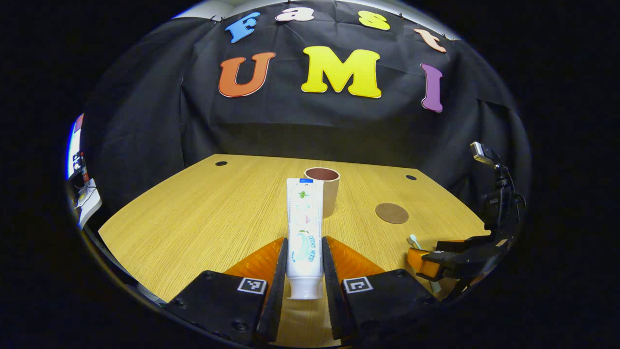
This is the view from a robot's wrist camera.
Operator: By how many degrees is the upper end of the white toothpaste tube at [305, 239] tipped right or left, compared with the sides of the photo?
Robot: Right by 1°.
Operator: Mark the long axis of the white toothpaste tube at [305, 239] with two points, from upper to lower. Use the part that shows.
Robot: [306, 178] and [304, 299]
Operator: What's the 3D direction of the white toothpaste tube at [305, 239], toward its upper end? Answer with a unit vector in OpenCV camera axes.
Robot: (0.00, -0.85, 0.53)
